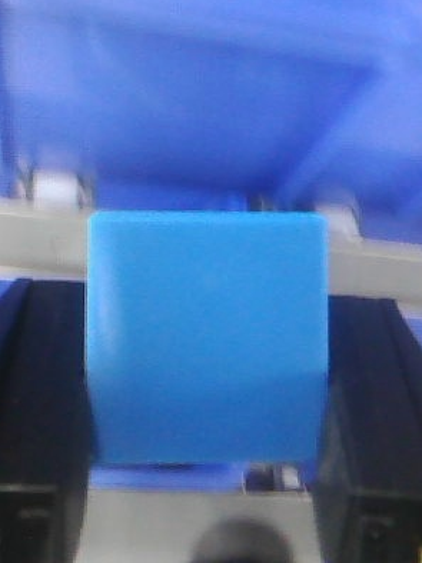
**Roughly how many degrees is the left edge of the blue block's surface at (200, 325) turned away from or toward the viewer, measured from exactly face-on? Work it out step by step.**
Normal (right, down, forward): [0.11, 0.16, -0.98]
Result: toward the viewer by 5°

